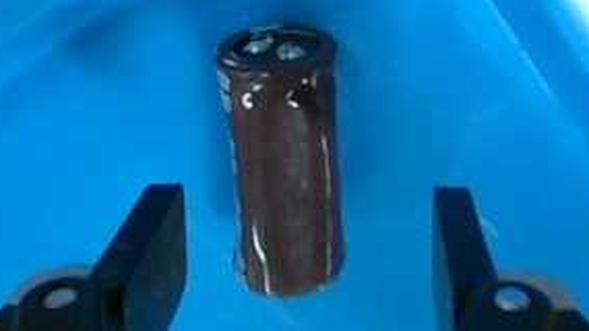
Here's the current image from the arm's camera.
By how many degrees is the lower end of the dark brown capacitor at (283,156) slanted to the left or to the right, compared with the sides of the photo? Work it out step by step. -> Ends: lower (293,297); upper (274,25)
Result: To the right by 4°.
